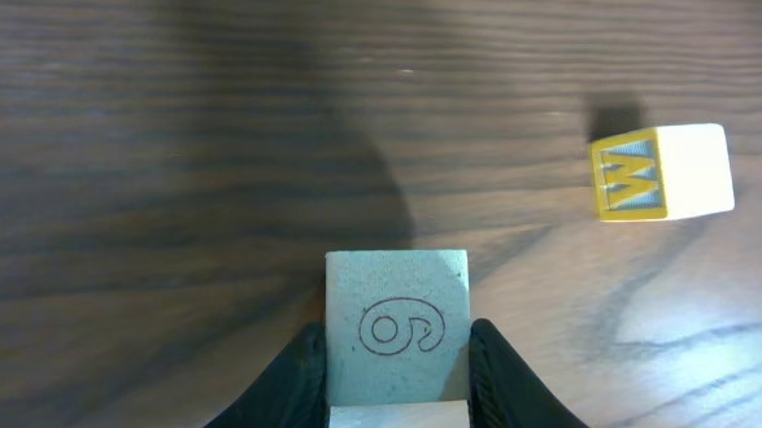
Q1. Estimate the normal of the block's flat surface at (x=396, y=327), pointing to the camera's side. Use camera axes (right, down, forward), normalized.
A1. [0.00, -0.13, -0.99]

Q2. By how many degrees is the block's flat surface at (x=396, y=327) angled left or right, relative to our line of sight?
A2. Right by 2 degrees

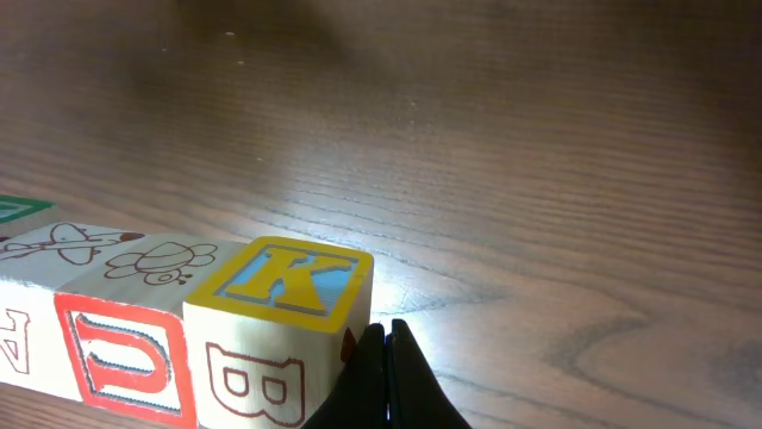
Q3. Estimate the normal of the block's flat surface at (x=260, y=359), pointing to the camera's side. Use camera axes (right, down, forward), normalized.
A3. [-0.22, 0.27, -0.94]

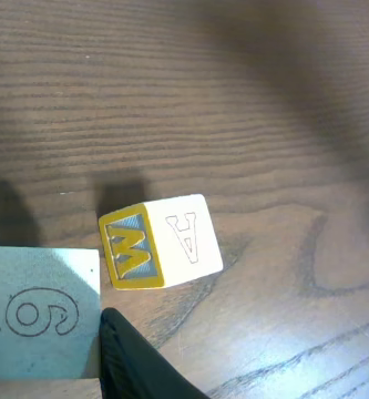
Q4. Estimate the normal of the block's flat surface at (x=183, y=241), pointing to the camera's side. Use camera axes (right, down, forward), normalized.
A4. [0.72, -0.19, -0.66]

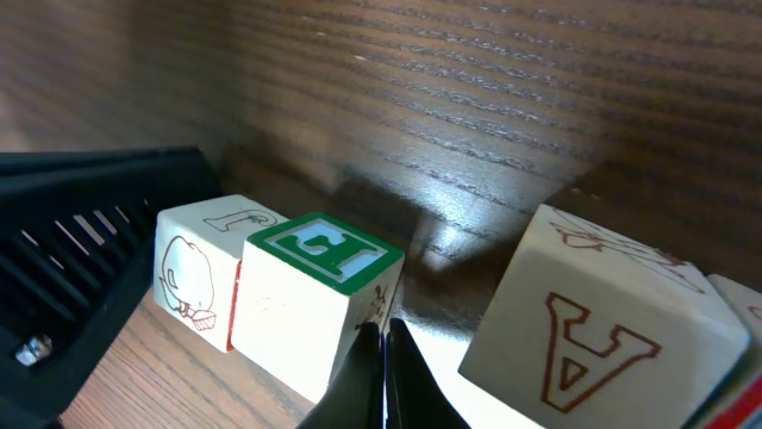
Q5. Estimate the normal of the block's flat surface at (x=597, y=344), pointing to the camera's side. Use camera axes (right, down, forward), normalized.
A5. [-0.47, 0.16, -0.87]

